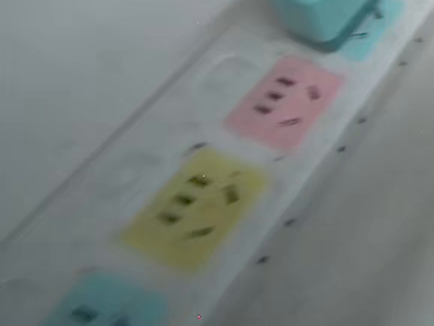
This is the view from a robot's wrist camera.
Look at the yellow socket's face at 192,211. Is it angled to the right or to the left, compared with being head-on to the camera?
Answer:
To the left.
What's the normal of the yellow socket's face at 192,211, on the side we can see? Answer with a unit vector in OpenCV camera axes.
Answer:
[-0.36, -0.33, -0.87]
